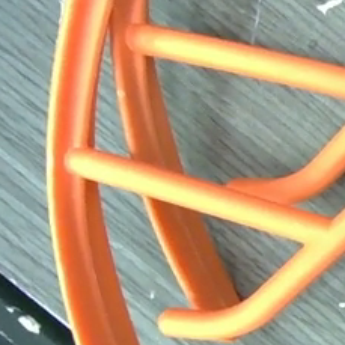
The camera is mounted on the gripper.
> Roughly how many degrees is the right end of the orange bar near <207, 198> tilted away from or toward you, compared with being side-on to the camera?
toward by 31 deg
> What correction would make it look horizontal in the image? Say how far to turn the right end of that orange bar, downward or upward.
turn it up by 16 deg
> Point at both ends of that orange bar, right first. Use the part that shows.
<327, 233> and <65, 156>
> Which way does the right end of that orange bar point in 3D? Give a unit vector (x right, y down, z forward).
(0.80, 0.25, -0.54)
